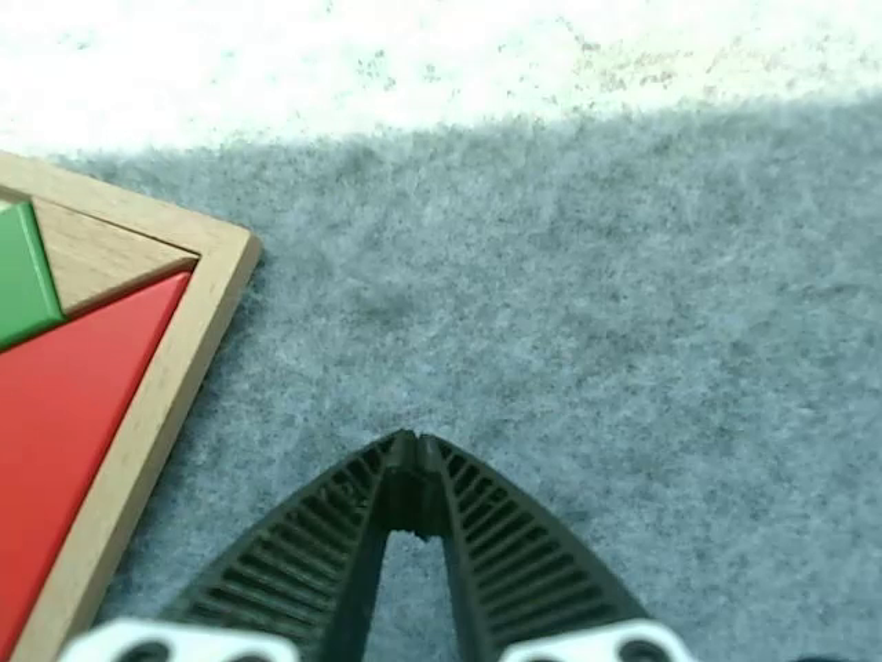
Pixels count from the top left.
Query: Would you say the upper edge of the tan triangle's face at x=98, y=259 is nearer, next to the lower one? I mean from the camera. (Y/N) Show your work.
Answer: Normal (right, down, forward): (-0.07, -0.27, -0.96)
Result: N
